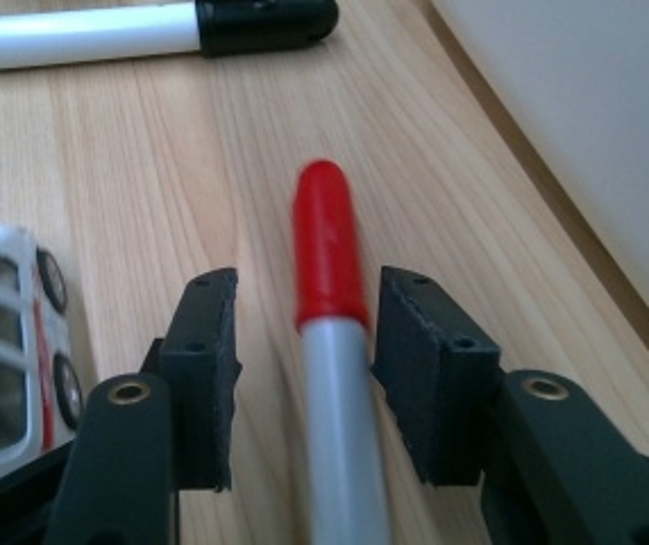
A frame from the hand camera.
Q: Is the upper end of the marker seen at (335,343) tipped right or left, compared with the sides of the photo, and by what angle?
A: left by 6°
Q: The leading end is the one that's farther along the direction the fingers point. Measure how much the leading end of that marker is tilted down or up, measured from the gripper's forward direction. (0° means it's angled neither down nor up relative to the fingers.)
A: up by 46°
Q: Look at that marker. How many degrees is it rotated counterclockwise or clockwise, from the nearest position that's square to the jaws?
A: counterclockwise by 3°
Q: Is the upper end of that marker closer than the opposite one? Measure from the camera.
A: no
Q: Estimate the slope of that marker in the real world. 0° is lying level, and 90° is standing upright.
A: 1°
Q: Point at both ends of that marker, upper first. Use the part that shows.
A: (317,162) and (354,544)
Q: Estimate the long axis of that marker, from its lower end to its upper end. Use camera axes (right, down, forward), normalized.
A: [-0.08, -0.90, 0.43]
